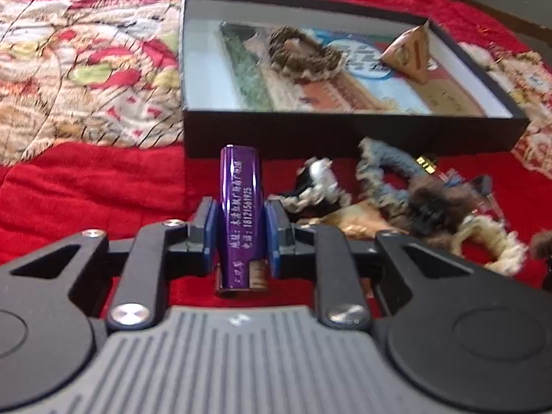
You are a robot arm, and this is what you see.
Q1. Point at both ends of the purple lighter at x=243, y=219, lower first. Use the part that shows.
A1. x=244, y=293 and x=241, y=145

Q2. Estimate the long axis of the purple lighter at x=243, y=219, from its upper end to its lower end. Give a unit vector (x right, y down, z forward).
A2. (0.07, 0.87, -0.49)

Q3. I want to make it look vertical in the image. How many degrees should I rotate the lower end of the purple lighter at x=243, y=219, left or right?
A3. turn it left by 1°

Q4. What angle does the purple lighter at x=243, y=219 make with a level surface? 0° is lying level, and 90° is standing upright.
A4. 6°

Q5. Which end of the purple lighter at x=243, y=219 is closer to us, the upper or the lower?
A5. lower

